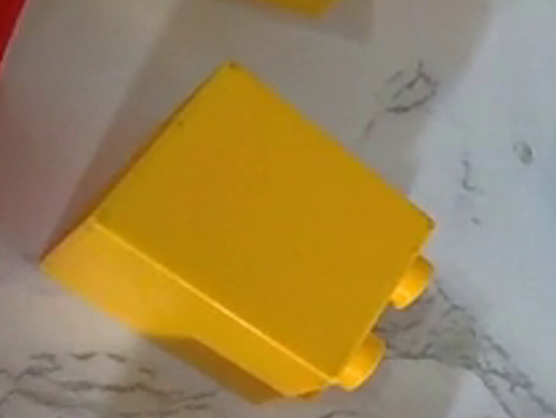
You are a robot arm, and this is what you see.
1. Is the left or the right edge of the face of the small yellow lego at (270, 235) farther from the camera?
Right.
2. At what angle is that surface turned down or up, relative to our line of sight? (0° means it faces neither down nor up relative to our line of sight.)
Up by 14°.
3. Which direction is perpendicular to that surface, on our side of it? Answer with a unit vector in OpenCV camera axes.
x=0.33, y=-0.24, z=-0.91
